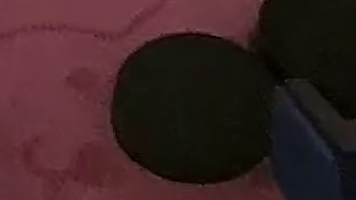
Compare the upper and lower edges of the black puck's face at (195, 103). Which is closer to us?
lower
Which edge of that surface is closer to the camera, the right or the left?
left
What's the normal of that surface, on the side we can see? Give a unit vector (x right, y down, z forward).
[0.12, -0.59, -0.80]
